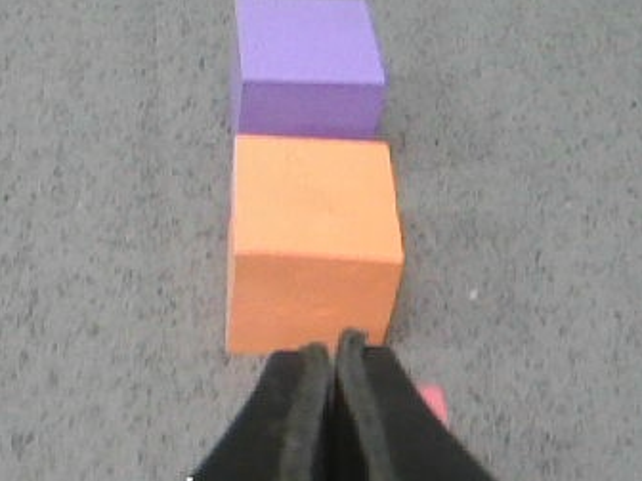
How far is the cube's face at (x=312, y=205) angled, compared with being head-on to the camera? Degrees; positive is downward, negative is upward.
-43
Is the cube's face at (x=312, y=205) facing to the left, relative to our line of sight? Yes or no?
no
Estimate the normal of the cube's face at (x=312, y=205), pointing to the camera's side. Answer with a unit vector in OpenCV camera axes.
x=0.12, y=-0.65, z=-0.75
